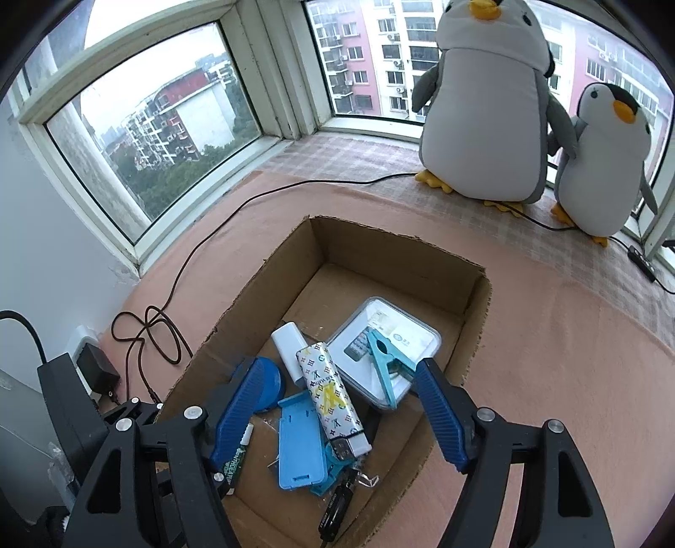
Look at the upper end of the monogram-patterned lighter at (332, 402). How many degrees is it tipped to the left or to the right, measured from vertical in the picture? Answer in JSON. {"direction": "left", "degrees": 23}
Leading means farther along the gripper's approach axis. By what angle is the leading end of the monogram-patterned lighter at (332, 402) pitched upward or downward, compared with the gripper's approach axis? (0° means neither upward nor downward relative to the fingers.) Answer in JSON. {"direction": "up", "degrees": 42}
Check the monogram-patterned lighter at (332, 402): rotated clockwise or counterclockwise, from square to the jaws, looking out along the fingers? CCW
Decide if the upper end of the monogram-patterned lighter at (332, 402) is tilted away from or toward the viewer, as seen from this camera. away
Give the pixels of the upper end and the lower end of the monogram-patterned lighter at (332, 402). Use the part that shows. (309, 345) and (357, 457)
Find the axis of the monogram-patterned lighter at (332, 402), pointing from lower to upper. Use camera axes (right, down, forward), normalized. x=-0.38, y=-0.73, z=0.57
